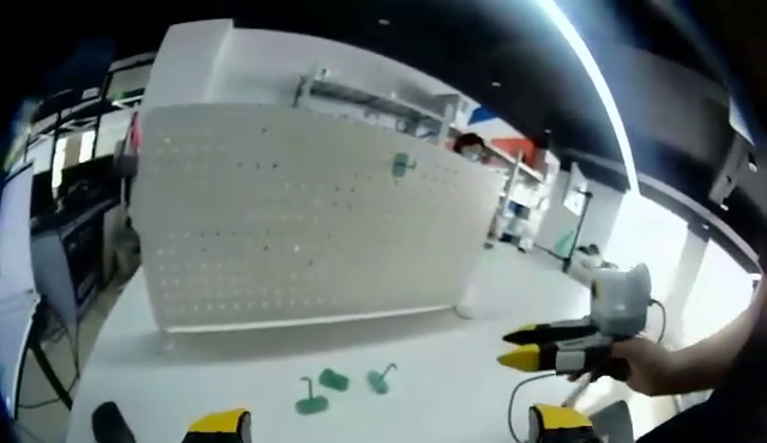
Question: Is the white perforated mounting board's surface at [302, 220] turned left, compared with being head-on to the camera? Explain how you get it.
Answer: Normal (right, down, forward): x=0.46, y=0.28, z=-0.84
Result: no

